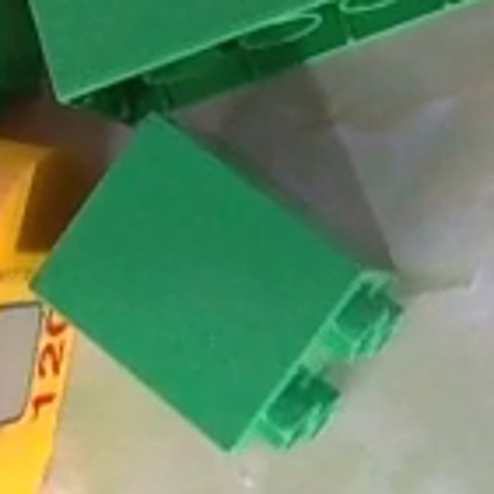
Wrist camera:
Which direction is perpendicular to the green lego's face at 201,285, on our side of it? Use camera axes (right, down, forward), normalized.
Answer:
(-0.25, -0.04, -0.97)
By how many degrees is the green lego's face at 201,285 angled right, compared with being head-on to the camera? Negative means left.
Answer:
-16
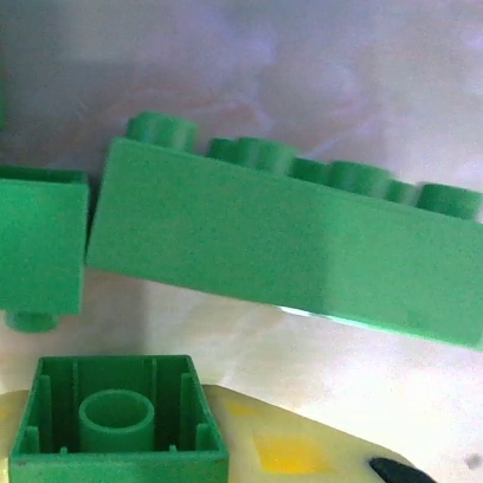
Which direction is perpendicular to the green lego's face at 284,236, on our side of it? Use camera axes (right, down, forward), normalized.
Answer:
(0.30, 0.22, -0.93)
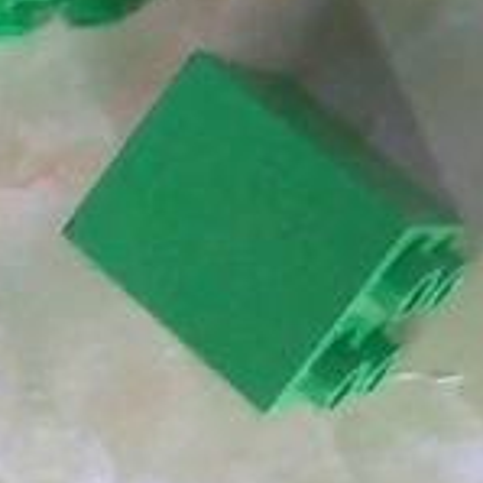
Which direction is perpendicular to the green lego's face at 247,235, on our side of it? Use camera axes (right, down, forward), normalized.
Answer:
(-0.38, 0.01, -0.93)
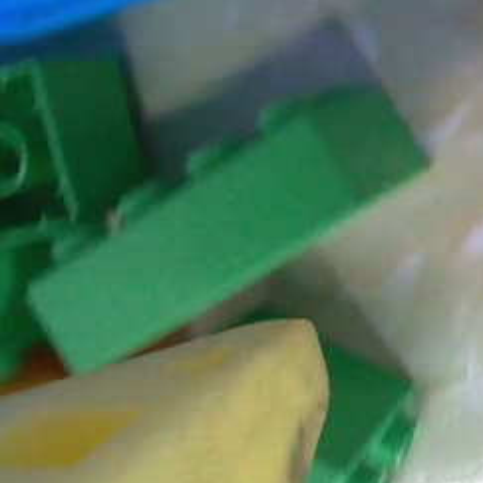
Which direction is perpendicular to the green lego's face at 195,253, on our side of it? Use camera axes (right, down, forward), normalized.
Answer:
(-0.54, 0.30, -0.79)
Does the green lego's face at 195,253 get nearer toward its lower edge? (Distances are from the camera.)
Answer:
No.
